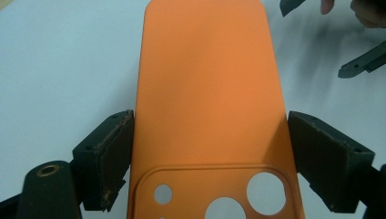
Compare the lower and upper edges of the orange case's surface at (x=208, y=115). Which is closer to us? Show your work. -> Normal (right, down, forward): [0.01, -0.37, -0.93]
Result: Lower.
